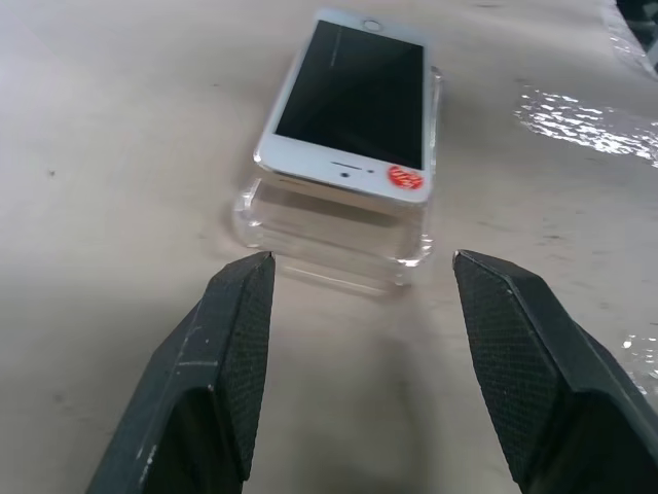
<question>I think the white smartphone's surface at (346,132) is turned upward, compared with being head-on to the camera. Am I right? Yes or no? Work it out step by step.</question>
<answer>Normal (right, down, forward): (0.15, -0.59, -0.79)
Result: yes</answer>
